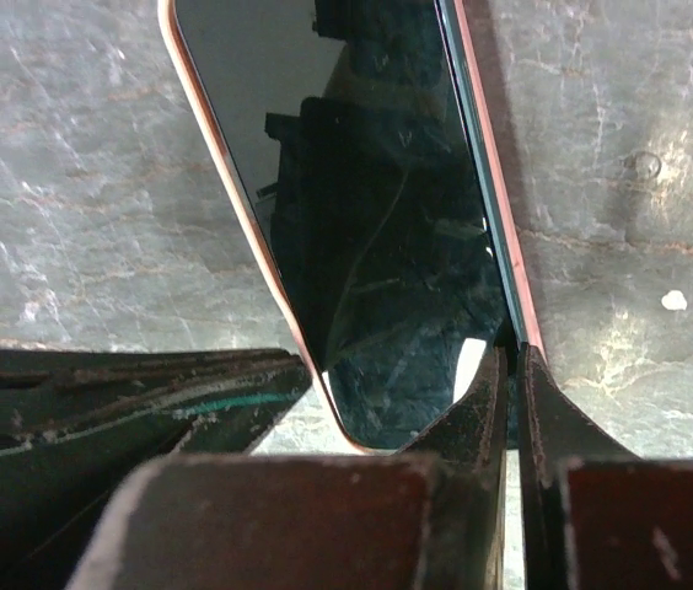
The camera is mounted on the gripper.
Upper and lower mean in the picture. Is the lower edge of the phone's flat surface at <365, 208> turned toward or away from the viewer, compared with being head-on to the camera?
Away.
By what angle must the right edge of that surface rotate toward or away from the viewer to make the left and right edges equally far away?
Turn it away from the viewer by 23 deg.
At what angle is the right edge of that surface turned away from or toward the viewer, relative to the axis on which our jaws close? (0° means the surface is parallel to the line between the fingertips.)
Toward by 7 deg.
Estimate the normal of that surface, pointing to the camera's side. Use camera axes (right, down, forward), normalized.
x=-0.40, y=0.37, z=-0.84
